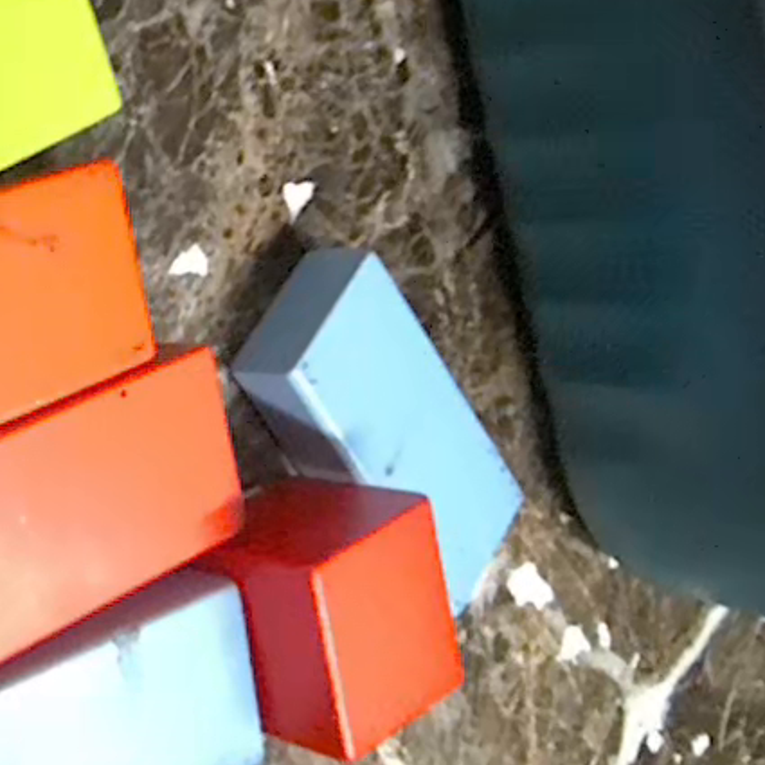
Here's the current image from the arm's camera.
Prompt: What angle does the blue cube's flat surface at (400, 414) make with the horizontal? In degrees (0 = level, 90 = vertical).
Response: 1 degree

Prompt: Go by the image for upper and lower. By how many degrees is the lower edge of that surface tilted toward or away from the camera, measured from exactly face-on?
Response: away by 6 degrees

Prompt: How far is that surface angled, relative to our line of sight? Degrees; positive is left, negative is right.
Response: -51

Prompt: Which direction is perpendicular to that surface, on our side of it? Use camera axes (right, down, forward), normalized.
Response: [0.76, 0.05, -0.64]

